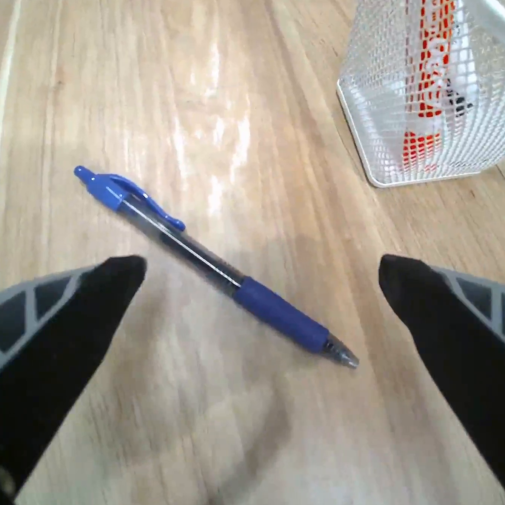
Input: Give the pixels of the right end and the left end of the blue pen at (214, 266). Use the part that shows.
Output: (355, 369) and (80, 161)
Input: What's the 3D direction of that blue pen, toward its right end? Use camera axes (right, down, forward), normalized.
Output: (0.81, 0.58, -0.09)
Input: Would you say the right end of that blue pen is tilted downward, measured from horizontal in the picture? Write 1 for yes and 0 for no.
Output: 1
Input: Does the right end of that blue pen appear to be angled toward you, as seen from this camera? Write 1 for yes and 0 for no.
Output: 1
